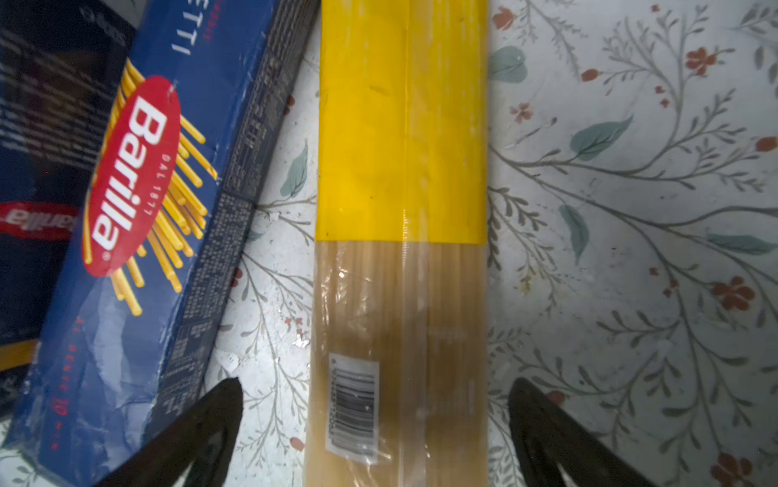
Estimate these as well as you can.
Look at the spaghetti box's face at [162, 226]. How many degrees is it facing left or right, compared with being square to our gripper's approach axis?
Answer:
12 degrees right
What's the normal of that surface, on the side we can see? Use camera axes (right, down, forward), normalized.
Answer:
[0.25, 0.03, -0.97]
